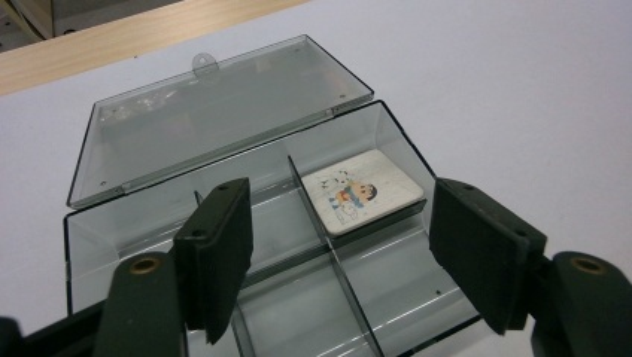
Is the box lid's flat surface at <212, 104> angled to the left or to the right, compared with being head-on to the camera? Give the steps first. Normal (right, down, forward): x=-0.09, y=-0.60, z=-0.80
Result: Left.
